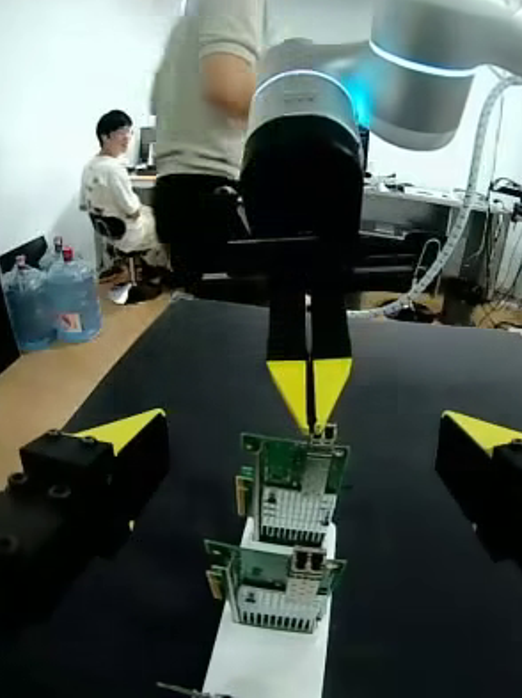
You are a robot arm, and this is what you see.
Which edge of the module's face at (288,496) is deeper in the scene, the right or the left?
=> the left edge
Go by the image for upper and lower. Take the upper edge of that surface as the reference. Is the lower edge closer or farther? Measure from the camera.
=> farther
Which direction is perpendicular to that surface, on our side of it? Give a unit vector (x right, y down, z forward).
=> x=-0.18, y=0.44, z=-0.88
